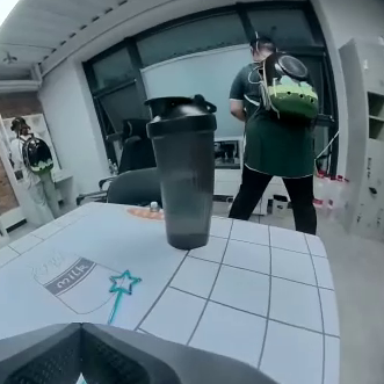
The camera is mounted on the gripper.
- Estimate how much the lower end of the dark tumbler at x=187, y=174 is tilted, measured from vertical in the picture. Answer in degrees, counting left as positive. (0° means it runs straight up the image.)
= -1
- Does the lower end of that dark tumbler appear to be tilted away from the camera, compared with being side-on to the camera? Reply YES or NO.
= YES
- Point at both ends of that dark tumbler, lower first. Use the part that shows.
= x=185, y=249 and x=181, y=93
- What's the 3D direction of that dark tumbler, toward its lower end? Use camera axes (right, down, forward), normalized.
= x=-0.02, y=0.94, z=0.35
